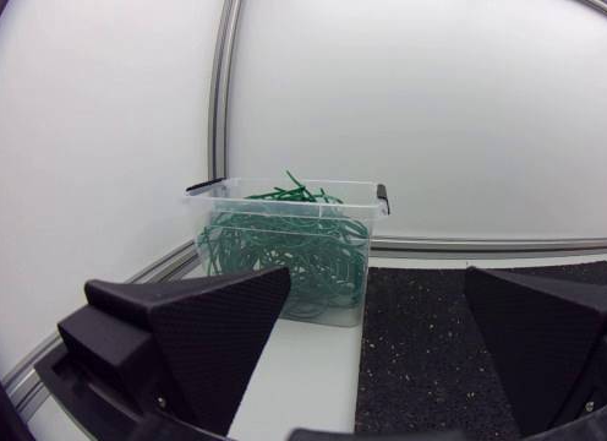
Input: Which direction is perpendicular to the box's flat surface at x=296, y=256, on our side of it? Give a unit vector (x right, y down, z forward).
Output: (-0.27, 0.38, -0.88)
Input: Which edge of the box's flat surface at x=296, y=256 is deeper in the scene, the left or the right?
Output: the left edge
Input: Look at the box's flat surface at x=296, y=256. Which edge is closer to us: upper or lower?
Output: the upper edge
